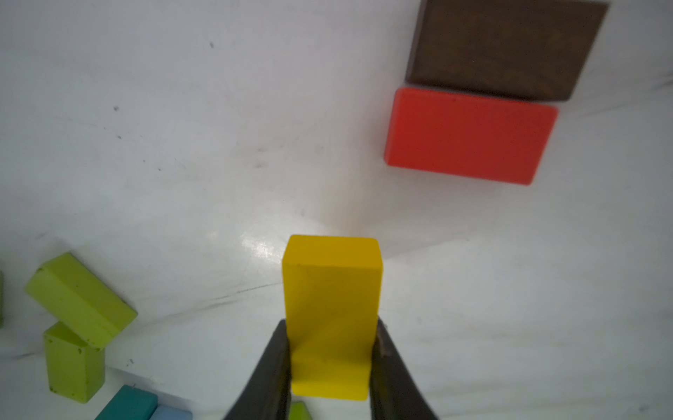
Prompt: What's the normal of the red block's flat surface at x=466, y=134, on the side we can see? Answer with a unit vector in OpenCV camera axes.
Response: [-0.08, 0.38, -0.92]

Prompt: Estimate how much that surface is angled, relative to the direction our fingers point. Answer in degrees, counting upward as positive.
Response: 6

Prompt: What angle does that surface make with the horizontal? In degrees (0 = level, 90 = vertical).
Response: 1 deg

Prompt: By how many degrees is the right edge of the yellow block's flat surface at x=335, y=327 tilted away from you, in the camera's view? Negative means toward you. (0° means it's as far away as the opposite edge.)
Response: -3

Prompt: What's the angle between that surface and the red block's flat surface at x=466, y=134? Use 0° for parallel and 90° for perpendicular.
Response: 3 deg

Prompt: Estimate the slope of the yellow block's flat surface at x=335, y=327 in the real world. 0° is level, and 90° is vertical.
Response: 4 deg

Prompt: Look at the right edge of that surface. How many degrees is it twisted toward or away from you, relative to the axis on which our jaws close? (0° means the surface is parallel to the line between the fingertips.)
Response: 4 deg toward me

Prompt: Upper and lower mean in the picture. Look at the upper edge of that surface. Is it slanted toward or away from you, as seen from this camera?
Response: toward me

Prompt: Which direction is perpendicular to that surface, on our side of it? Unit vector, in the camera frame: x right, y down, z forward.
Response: [-0.03, 0.41, -0.91]

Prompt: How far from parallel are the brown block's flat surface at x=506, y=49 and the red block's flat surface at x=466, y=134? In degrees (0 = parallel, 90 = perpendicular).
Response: 2 deg

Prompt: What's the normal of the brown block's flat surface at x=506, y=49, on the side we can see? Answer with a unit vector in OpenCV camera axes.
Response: [-0.07, 0.35, -0.94]

